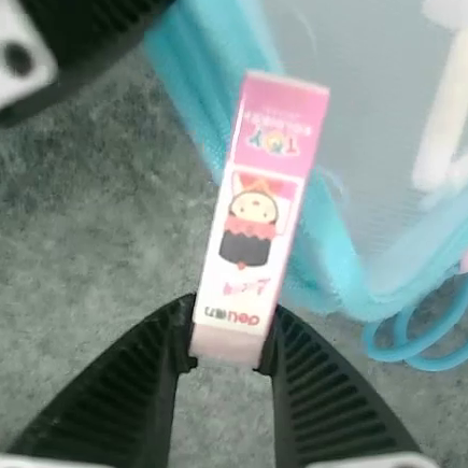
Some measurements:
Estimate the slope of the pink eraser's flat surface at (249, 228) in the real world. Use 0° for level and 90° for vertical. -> 4 degrees
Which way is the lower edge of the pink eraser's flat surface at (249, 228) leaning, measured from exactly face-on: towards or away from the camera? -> away from the camera
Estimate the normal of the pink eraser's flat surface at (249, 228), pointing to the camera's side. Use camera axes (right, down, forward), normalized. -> (-0.02, 0.21, -0.98)
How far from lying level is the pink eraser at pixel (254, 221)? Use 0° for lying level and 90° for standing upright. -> 1 degree
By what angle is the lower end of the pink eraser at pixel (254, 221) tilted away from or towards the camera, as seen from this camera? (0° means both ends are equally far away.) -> away from the camera by 11 degrees
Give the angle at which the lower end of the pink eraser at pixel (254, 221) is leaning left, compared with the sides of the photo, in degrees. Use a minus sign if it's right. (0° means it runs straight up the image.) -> 13
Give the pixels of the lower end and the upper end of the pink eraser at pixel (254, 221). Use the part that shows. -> (221, 361) and (289, 78)
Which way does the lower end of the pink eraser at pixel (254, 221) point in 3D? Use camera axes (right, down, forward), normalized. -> (-0.22, 0.95, 0.21)
